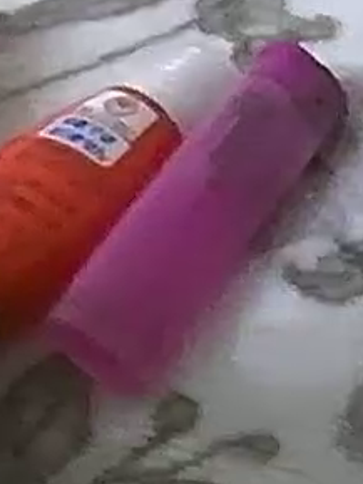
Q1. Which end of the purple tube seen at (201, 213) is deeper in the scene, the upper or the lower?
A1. upper

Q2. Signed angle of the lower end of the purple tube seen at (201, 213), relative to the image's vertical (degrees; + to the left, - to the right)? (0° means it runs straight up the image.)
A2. 37

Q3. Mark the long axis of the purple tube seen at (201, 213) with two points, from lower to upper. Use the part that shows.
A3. (85, 373) and (322, 60)

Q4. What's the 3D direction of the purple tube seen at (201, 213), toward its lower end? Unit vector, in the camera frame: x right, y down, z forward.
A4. (-0.47, 0.68, -0.57)

